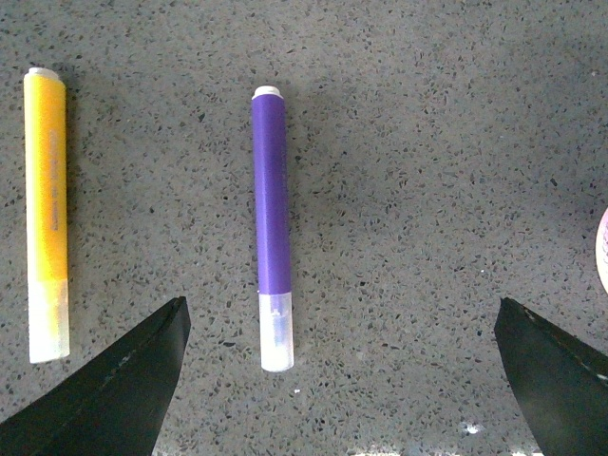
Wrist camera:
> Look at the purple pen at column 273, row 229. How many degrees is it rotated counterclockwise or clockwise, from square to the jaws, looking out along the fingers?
5° counterclockwise
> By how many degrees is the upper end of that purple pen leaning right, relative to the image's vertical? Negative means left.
-3
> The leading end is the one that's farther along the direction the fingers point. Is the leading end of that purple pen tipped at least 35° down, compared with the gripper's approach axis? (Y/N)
N
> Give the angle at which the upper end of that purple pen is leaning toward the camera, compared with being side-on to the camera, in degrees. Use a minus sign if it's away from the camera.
-6
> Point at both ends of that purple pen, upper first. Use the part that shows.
column 266, row 86 and column 280, row 371
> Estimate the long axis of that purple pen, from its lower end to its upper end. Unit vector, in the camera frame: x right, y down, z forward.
[-0.05, -0.99, 0.09]
